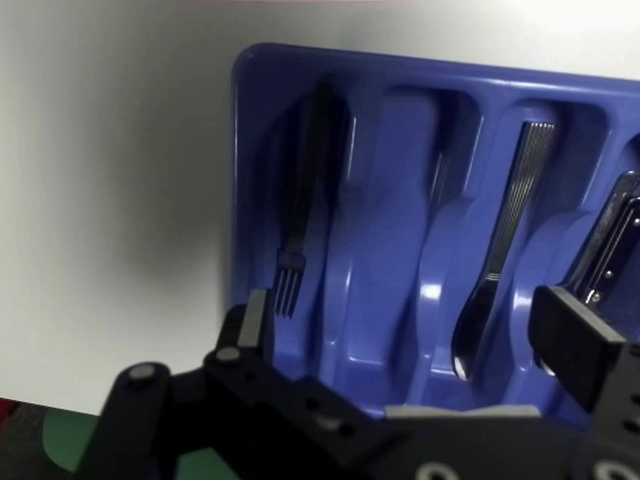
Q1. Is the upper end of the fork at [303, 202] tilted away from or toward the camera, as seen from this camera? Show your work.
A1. Ends: upper [326, 83]; lower [280, 316]
Axis, lower to upper (right, down, forward): (0.18, -0.74, -0.65)
Result: Toward

